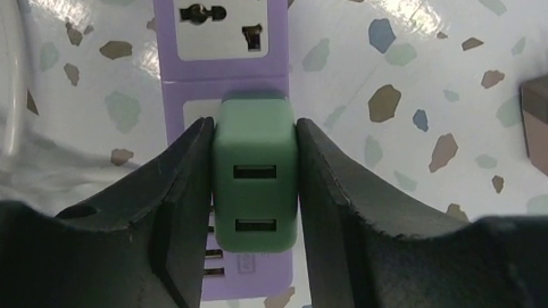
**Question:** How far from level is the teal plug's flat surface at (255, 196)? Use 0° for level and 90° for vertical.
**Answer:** 3°

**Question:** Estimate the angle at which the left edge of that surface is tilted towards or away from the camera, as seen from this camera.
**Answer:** Towards by 1°

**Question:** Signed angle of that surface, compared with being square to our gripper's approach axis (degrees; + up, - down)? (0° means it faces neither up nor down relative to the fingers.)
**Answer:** 36

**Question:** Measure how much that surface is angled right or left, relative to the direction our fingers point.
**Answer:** Right by 1°

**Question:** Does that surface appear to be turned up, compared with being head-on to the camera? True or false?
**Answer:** False

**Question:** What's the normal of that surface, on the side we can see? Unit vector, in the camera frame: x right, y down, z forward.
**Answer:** x=0.05, y=0.41, z=-0.91

